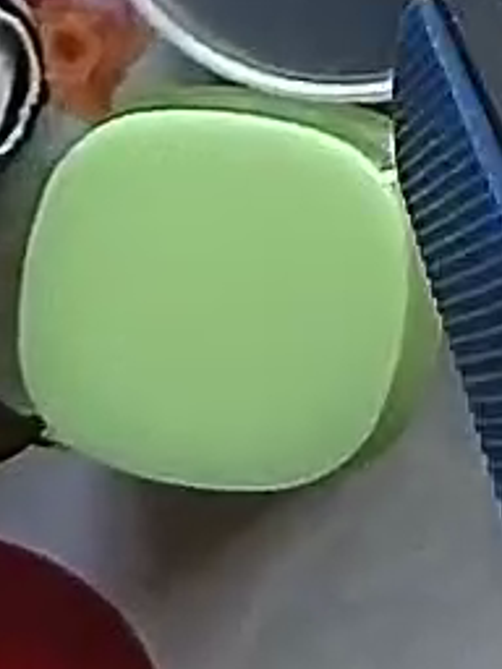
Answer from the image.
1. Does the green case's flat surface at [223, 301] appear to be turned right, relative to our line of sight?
no
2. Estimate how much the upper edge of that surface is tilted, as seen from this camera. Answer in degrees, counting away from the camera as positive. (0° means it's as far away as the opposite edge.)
-6
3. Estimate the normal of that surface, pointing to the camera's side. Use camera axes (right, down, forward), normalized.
[-0.16, 0.12, -0.98]
